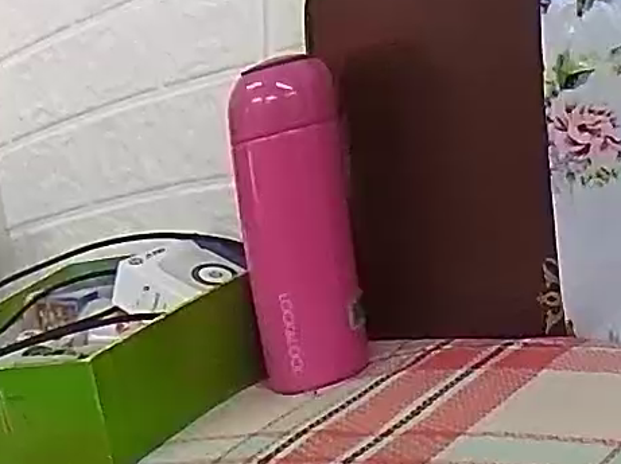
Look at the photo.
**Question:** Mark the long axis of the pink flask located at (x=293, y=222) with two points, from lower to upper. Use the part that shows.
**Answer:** (x=319, y=387) and (x=279, y=58)

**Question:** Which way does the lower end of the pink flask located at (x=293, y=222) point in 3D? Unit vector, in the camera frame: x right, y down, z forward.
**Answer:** x=0.18, y=0.98, z=0.10

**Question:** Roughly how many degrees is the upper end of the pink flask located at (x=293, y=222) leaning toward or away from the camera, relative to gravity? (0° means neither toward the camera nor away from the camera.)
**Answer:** away by 5 deg

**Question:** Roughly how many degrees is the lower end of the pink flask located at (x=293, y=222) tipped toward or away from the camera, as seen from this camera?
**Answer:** away by 5 deg

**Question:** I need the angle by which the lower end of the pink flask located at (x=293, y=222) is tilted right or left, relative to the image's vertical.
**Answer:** right by 7 deg

